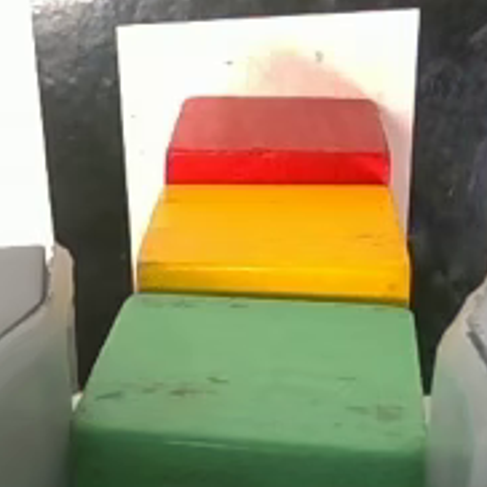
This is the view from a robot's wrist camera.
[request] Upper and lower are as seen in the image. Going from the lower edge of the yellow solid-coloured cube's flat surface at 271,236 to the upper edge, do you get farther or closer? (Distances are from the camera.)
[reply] farther
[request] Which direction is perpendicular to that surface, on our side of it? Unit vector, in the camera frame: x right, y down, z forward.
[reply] x=0.01, y=-0.93, z=-0.36
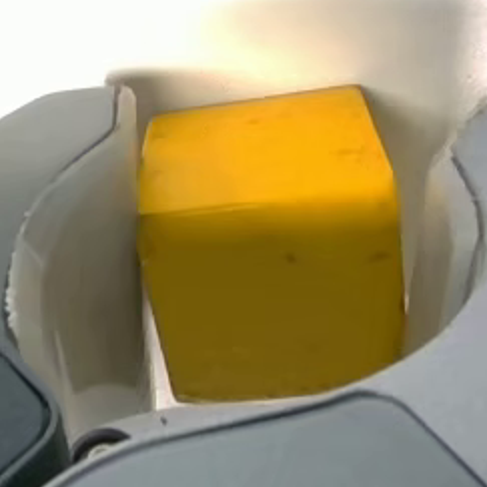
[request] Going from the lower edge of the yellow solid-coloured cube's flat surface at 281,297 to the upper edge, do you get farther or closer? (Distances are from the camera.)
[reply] closer
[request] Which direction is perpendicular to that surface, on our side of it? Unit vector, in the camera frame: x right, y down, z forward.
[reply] x=0.01, y=0.52, z=-0.85
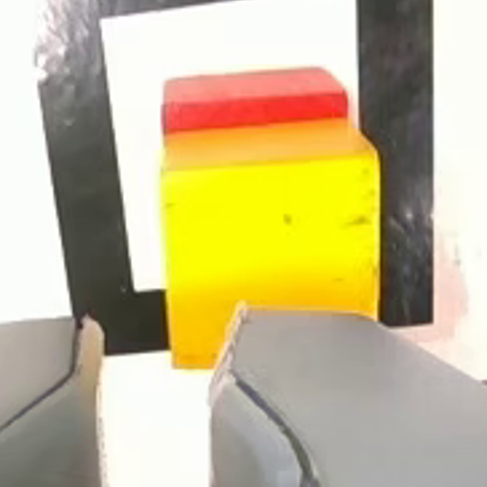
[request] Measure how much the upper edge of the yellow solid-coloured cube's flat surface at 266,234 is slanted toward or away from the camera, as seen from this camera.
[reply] 8° toward
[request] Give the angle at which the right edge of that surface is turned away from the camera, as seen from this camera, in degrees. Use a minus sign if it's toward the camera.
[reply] 3
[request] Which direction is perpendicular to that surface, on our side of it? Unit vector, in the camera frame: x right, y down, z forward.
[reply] x=0.02, y=0.14, z=-0.99
